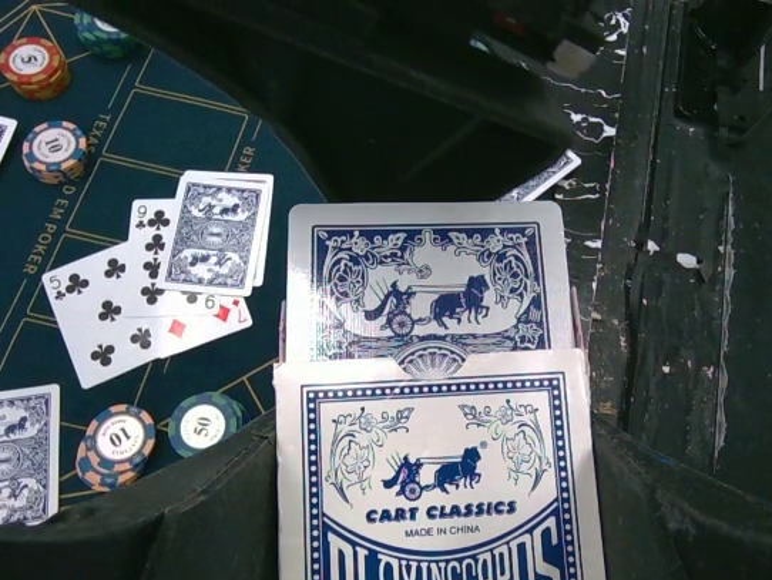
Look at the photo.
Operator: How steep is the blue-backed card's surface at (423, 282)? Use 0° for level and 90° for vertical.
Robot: 4 degrees.
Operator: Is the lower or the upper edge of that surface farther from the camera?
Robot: Upper.
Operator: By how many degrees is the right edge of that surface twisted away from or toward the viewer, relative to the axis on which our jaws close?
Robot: Away by 2 degrees.
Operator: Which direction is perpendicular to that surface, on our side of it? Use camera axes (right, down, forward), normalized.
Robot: x=-0.05, y=-0.36, z=-0.93
